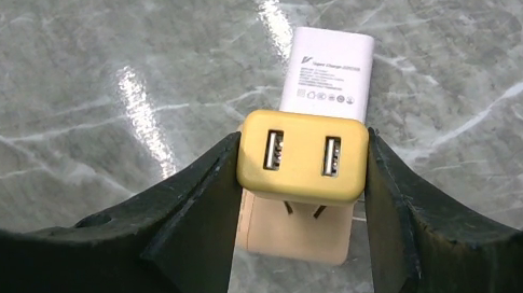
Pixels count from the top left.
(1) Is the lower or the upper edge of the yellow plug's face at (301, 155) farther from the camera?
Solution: Upper.
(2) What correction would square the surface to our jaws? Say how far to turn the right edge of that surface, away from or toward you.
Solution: 0°.
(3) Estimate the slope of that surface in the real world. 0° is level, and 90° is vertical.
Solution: 5°.
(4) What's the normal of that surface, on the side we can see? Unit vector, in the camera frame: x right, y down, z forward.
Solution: x=-0.14, y=-0.17, z=-0.97
